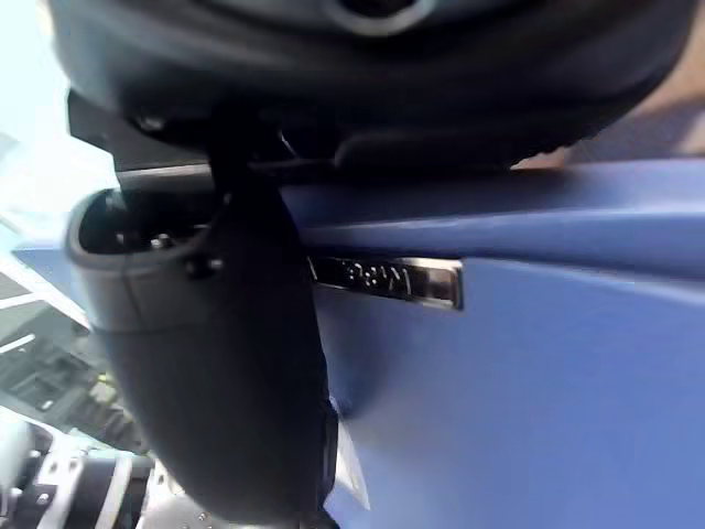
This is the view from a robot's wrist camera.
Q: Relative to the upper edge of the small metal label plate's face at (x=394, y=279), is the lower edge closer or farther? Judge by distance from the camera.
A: farther
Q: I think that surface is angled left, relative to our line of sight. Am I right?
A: yep
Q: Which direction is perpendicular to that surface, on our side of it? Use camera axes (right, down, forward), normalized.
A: [-0.48, 0.48, -0.73]
